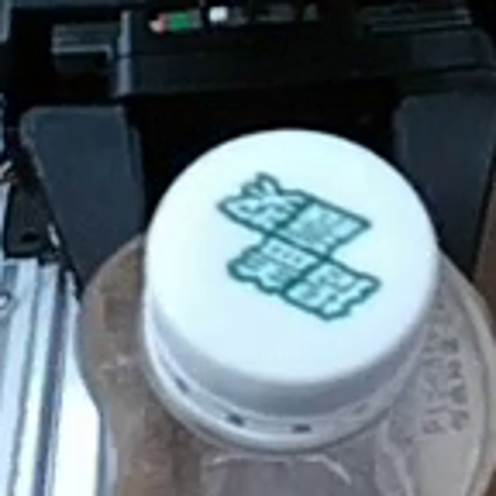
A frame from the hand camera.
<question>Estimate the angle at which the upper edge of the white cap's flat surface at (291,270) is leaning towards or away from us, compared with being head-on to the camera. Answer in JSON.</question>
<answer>{"direction": "away", "degrees": 15}</answer>
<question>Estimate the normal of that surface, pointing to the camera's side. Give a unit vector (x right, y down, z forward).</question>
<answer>[-0.02, -0.28, -0.96]</answer>
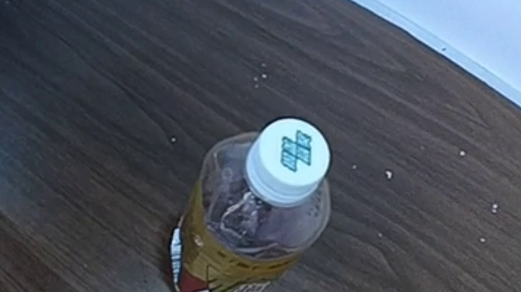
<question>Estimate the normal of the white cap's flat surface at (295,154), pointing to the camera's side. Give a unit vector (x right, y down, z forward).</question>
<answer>[0.23, -0.43, -0.87]</answer>
